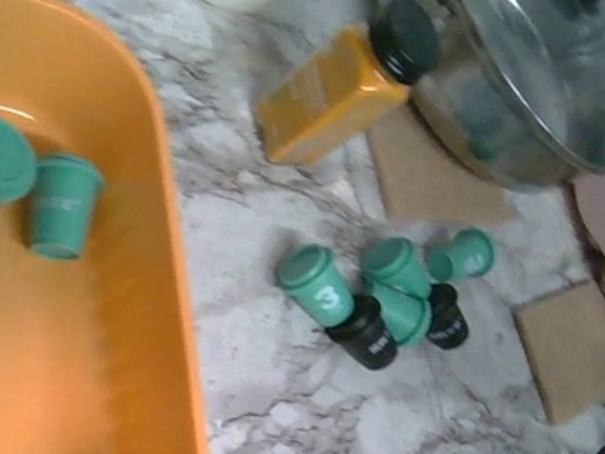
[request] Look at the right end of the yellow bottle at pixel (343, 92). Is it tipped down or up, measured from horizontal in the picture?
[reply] Up.
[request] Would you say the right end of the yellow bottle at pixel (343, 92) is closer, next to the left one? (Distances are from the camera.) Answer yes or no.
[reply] Yes.
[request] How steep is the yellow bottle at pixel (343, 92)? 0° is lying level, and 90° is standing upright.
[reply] 88°.
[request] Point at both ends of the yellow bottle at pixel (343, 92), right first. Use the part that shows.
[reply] (433, 26) and (263, 150)
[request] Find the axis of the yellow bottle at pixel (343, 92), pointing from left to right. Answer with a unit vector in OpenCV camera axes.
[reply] (0.70, -0.38, -0.61)
